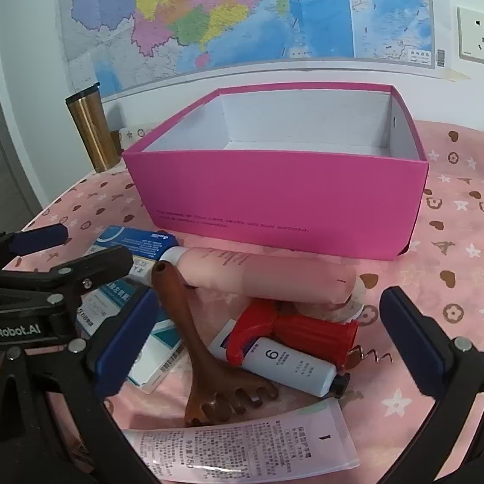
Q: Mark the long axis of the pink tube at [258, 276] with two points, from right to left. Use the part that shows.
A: [357, 287] and [159, 258]
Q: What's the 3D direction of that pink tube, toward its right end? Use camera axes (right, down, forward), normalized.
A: (0.94, 0.11, -0.31)
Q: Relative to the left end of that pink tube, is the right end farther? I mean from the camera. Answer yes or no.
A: No.
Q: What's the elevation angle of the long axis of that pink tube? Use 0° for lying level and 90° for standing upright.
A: 3°.
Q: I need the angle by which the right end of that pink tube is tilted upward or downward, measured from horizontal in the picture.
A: Down by 8°.
